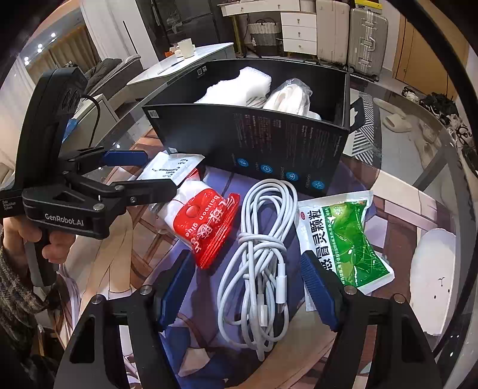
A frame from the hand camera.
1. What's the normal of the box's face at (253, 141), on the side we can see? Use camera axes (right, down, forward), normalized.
[-0.44, 0.79, -0.43]
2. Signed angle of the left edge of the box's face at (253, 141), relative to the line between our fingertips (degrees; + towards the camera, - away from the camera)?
-25
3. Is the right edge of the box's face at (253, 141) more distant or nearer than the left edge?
Nearer
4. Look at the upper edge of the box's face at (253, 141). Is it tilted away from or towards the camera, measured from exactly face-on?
Towards
